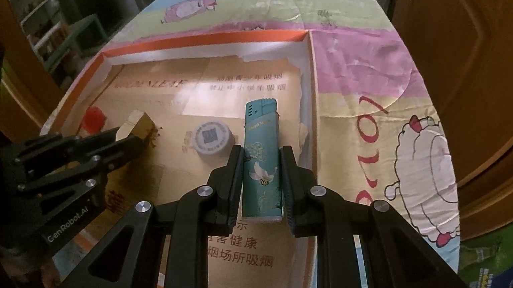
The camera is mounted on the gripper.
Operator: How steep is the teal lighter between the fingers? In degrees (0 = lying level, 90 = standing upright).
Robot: 1 degree
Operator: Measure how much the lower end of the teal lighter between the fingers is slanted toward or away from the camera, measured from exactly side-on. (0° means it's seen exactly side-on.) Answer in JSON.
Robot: {"direction": "toward", "degrees": 25}
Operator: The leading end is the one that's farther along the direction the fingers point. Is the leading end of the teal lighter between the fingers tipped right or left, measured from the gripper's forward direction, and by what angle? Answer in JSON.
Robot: {"direction": "left", "degrees": 2}
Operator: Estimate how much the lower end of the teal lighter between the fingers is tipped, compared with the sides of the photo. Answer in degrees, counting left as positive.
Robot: -2
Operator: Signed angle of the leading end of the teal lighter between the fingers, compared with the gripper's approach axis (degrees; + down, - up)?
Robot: -35
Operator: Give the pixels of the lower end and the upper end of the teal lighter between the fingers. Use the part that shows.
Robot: (263, 222) and (260, 98)
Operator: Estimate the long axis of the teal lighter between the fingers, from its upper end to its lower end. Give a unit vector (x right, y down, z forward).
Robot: (0.01, 0.89, -0.46)
